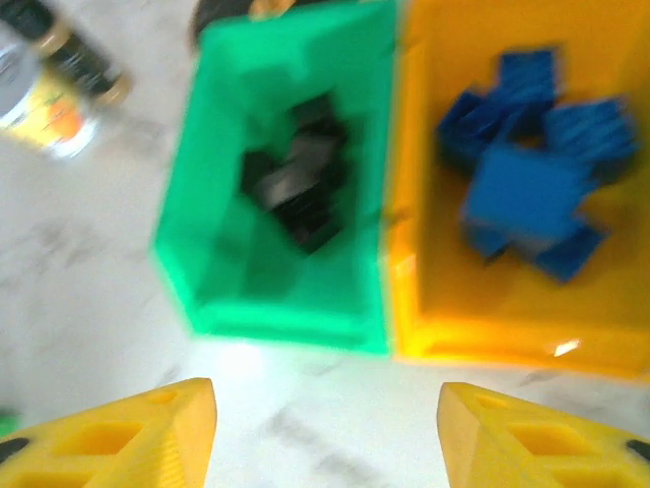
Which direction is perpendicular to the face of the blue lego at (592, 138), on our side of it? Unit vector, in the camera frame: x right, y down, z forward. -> (-0.32, -0.27, -0.91)
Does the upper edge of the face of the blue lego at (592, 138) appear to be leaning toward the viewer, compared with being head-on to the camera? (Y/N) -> N
